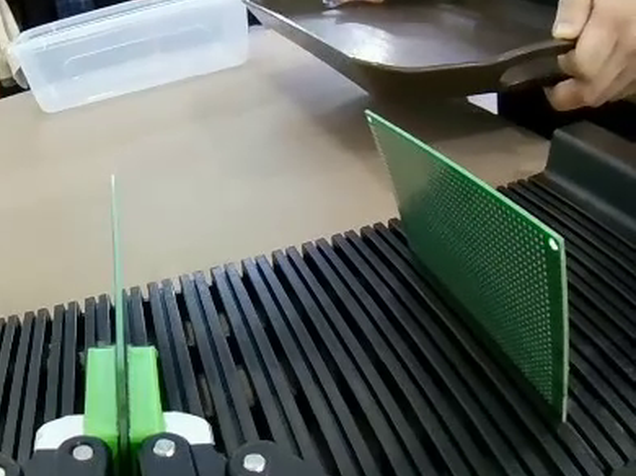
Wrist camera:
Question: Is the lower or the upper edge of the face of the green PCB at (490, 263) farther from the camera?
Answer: Lower.

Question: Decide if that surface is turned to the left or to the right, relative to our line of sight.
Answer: Left.

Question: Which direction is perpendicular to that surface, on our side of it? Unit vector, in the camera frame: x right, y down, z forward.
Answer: x=-0.88, y=0.45, z=-0.12

